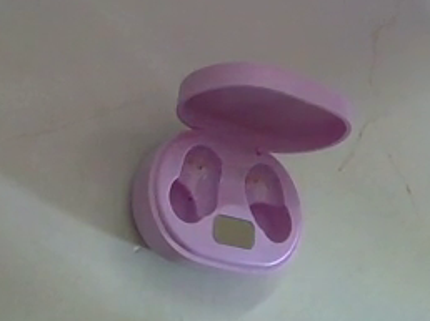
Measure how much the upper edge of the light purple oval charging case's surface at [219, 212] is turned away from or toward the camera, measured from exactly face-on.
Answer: 16 deg away from the camera
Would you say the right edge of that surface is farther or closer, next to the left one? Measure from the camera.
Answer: farther
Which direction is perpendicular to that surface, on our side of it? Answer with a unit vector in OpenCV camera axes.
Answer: [0.52, -0.29, -0.80]
